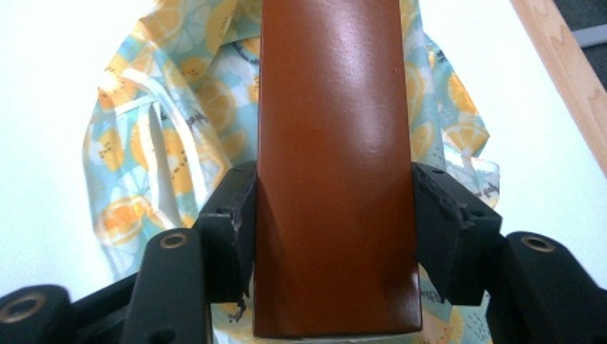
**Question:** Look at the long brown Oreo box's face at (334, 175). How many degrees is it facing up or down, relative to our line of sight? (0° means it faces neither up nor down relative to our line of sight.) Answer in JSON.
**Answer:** {"direction": "up", "degrees": 13}

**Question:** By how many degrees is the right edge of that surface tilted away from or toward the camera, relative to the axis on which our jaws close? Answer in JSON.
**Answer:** {"direction": "away", "degrees": 2}

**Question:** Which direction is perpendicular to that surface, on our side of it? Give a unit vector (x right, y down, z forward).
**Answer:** [0.04, -0.23, -0.97]

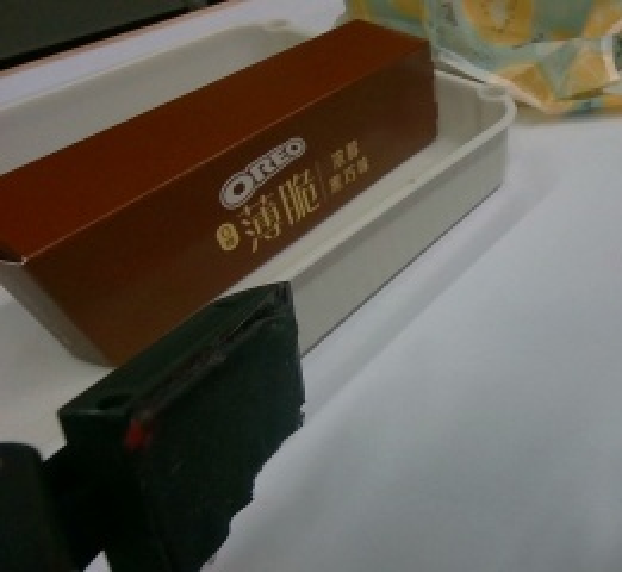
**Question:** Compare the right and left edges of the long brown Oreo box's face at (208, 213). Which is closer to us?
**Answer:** left

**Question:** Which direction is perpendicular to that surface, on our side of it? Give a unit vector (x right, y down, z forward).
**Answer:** [0.64, 0.39, -0.66]

